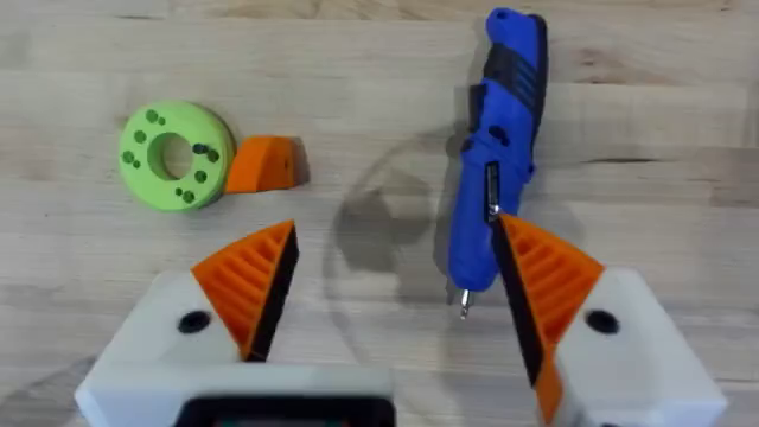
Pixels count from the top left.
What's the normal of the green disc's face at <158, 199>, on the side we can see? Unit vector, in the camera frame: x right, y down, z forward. x=-0.07, y=0.09, z=-0.99
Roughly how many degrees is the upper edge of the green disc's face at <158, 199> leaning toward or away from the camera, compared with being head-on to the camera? 4 deg toward.
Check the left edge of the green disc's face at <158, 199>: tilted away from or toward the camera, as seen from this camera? Away.
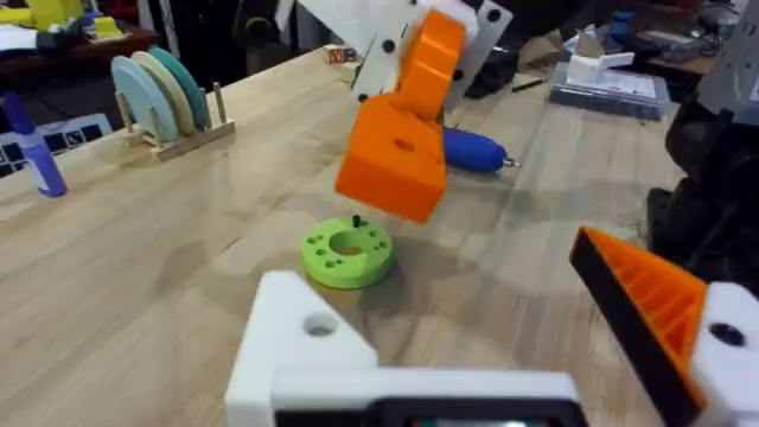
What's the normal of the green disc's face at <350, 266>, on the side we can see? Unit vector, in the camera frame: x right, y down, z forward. x=0.05, y=-0.80, z=-0.60
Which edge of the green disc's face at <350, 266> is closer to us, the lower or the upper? Lower.
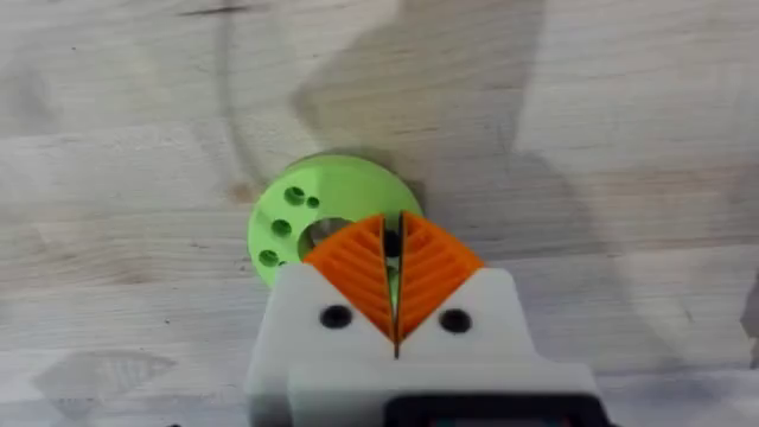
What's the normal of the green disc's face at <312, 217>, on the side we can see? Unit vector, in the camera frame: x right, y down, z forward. x=-0.14, y=0.31, z=-0.94
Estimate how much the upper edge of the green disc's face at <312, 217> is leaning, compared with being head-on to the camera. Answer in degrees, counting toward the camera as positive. 19
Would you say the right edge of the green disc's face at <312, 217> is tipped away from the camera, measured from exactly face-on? No.
